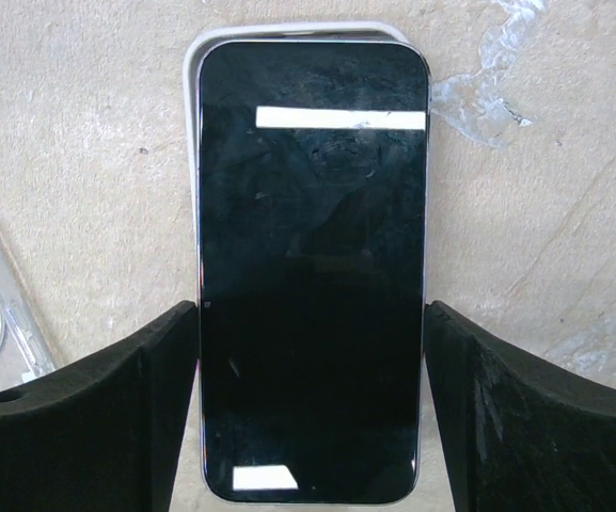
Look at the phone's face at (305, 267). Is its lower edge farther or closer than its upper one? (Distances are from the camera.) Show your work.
Normal (right, down, forward): (-0.03, 0.13, -0.99)
Result: Farther.
